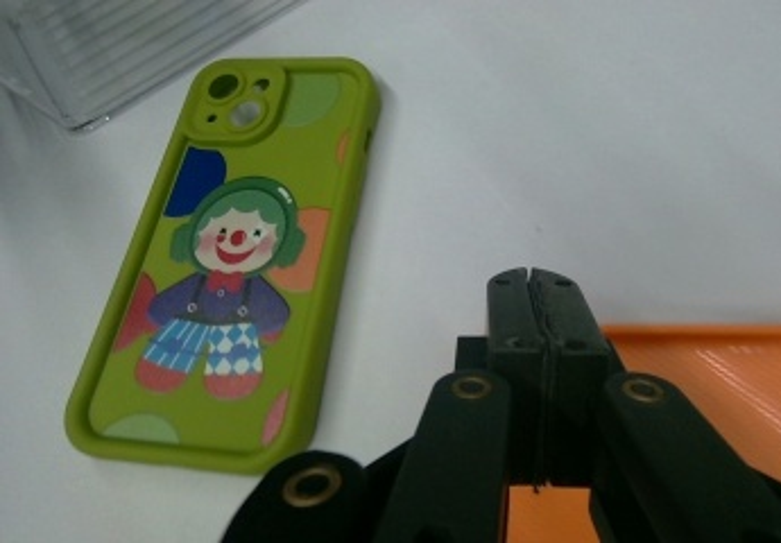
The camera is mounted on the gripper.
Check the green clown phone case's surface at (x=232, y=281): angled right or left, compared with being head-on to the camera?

Left.

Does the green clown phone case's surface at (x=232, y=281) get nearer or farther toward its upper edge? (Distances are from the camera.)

Farther.

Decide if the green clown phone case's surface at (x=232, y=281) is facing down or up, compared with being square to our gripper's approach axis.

Up.

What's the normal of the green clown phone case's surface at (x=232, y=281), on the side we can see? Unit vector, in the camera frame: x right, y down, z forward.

(-0.27, -0.36, -0.90)

